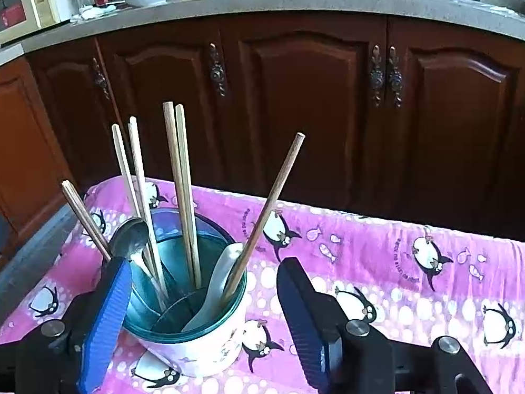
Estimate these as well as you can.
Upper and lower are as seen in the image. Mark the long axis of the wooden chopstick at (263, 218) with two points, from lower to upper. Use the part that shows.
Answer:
(221, 303) and (301, 132)
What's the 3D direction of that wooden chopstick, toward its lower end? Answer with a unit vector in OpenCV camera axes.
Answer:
x=-0.38, y=0.86, z=0.35
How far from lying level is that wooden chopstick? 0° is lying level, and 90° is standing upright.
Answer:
59°
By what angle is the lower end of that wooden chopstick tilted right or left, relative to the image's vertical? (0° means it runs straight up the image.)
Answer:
25° left
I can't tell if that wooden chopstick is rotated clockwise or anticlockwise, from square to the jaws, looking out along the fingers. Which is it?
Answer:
clockwise
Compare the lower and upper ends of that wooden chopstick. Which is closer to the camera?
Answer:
upper
